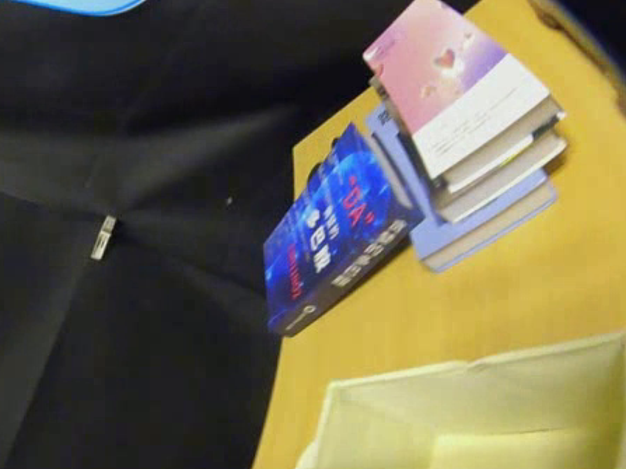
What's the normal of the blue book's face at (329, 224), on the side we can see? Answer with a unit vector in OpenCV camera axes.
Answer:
[-0.84, -0.31, -0.44]
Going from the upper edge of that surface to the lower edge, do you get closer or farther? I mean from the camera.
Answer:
Closer
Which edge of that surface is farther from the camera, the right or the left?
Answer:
Left
